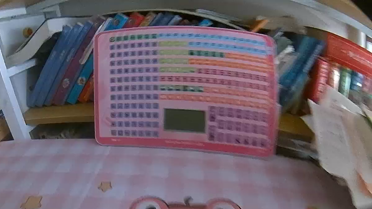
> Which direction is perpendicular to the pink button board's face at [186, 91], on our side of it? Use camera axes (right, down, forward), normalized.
(-0.04, -0.07, -1.00)
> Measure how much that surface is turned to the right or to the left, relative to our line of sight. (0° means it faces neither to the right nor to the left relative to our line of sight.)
to the left by 2°
